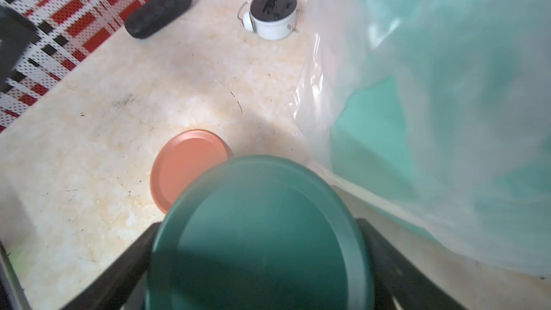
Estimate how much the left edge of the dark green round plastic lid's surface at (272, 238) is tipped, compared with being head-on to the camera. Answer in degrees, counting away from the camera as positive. 0
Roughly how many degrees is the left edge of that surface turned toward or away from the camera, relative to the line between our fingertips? 4° away
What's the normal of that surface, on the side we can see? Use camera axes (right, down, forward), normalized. x=0.01, y=-0.14, z=-0.99
